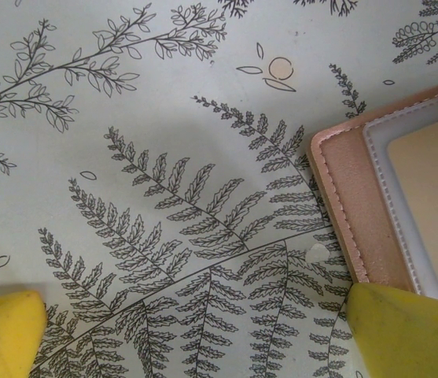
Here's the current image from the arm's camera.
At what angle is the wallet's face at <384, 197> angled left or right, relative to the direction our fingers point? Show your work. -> Normal (right, down, forward): [0.03, -0.03, -1.00]
Fingers: [-0.08, -0.43, 0.90]
Result: 3 degrees left.
